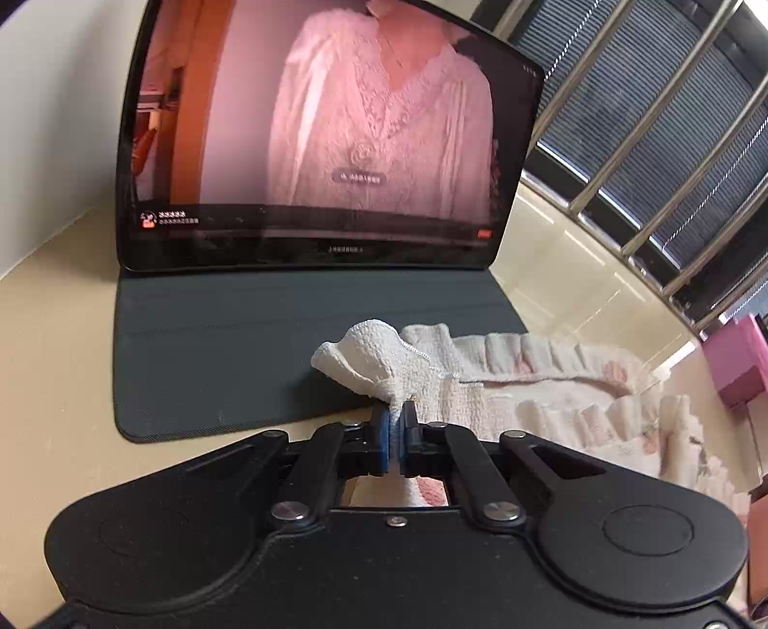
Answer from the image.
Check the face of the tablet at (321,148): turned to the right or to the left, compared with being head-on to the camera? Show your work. Normal (right, down, forward): [0.49, 0.51, -0.70]
Result: Right.
